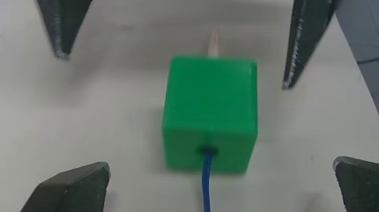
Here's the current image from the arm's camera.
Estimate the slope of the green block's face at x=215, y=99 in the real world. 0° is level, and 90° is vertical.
2 deg
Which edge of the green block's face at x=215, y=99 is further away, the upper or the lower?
the upper edge
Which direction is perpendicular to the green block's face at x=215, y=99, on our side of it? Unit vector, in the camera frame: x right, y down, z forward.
(-0.01, -0.59, -0.81)
